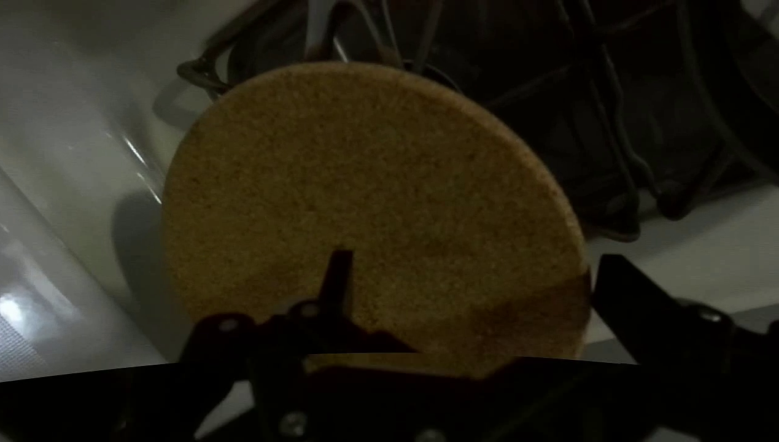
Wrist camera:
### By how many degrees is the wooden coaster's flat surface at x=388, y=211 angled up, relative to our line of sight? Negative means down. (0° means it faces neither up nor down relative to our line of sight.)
-28

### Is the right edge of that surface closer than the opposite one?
Yes

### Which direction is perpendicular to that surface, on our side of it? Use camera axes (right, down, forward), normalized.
x=-0.29, y=0.47, z=-0.83

